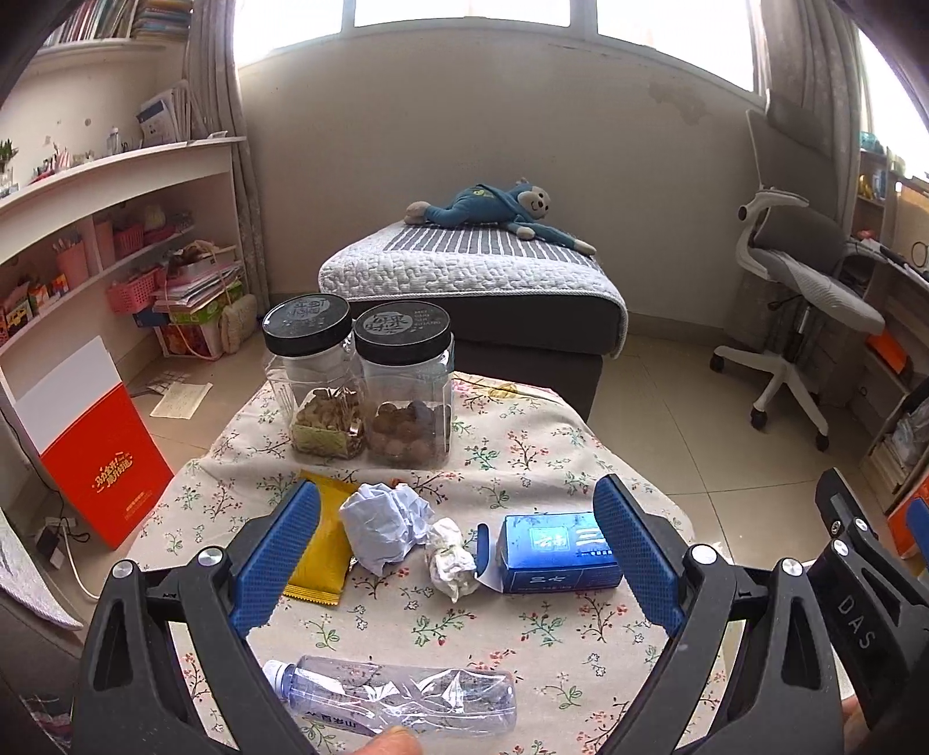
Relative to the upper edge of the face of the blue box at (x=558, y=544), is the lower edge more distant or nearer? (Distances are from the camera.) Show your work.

Normal (right, down, forward): [0.02, -0.83, -0.56]
Result: Nearer

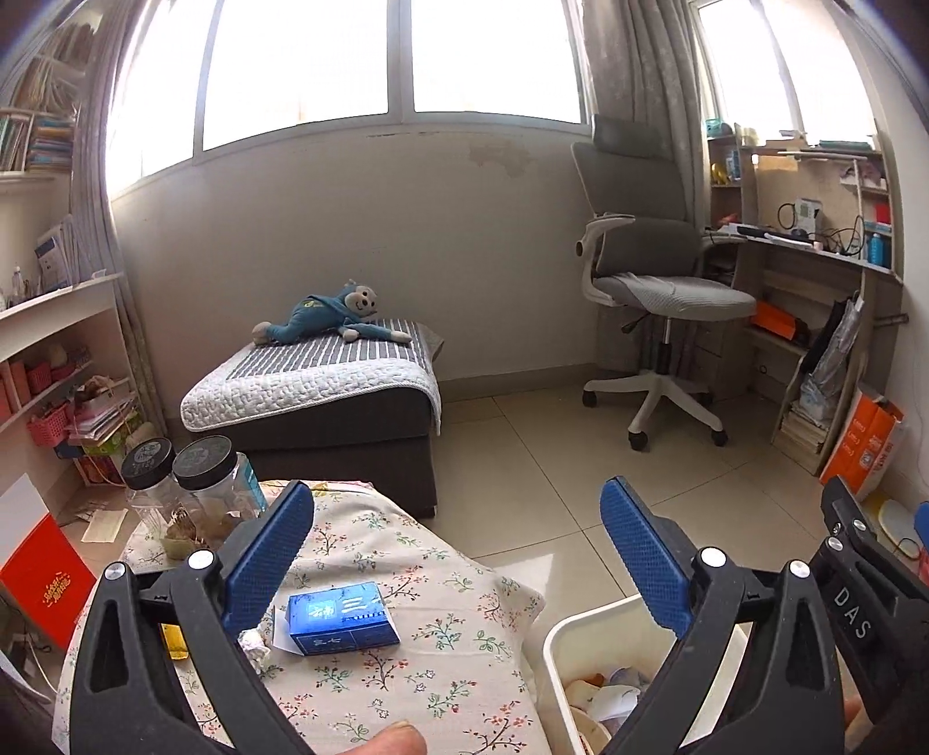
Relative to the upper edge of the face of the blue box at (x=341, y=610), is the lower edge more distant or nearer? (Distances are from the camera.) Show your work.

Normal (right, down, forward): [-0.06, -0.92, -0.39]
Result: Nearer

